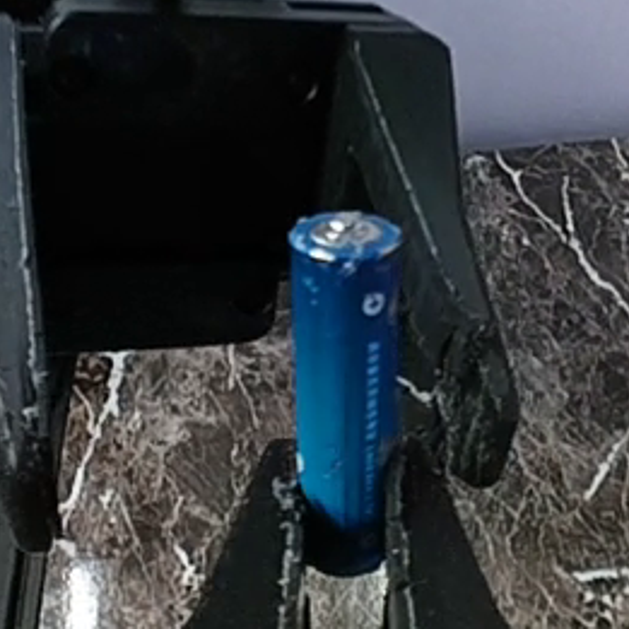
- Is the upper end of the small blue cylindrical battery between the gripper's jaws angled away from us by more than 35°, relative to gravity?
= No
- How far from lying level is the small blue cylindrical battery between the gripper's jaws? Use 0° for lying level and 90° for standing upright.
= 74°
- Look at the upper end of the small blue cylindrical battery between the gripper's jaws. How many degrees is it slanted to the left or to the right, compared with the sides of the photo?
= 2° right
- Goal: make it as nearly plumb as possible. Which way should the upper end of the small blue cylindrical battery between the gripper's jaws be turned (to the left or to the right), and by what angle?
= Turn it 2° left
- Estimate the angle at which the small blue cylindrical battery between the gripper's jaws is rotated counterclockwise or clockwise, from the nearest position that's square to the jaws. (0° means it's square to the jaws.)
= 2° CW
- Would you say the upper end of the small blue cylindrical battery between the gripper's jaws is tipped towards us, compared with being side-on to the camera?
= Yes
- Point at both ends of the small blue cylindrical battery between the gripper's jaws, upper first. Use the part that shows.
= x=353, y=213 and x=340, y=574
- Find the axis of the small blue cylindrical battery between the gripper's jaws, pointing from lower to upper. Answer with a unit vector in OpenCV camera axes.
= x=0.01, y=-0.86, z=-0.52
